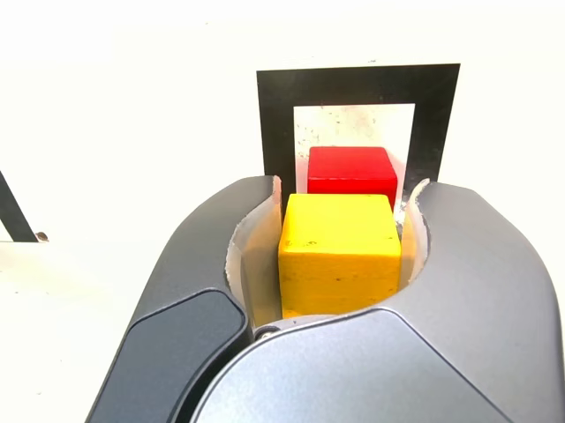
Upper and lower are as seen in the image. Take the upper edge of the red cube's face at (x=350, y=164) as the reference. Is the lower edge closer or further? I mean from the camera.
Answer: Closer.
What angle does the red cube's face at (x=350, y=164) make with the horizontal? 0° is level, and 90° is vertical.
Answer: 89 deg.
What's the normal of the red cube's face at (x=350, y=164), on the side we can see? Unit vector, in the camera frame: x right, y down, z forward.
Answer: [-0.04, -0.87, -0.49]
